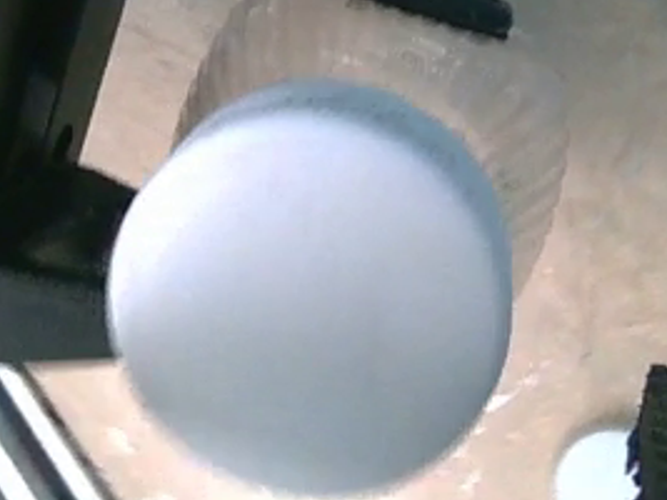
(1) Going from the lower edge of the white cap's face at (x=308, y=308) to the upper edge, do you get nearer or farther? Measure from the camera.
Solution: Nearer
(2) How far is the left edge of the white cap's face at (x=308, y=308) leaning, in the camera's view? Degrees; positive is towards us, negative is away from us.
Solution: -12
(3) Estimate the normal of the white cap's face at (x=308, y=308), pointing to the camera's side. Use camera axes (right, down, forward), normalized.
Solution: (-0.17, 0.23, -0.96)
